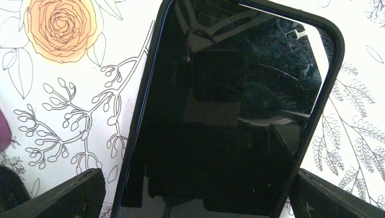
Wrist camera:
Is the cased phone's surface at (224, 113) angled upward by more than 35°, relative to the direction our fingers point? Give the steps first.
Normal (right, down, forward): x=-0.09, y=0.14, z=-0.99
Fingers: x=0.02, y=-0.42, z=0.91
Result: no
